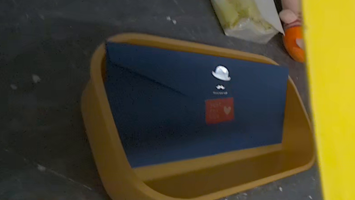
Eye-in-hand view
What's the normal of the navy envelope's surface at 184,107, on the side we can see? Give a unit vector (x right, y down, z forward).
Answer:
(0.46, 0.20, -0.87)
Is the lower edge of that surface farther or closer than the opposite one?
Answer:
farther
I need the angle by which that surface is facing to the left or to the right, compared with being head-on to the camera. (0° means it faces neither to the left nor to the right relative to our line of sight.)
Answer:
29 degrees right
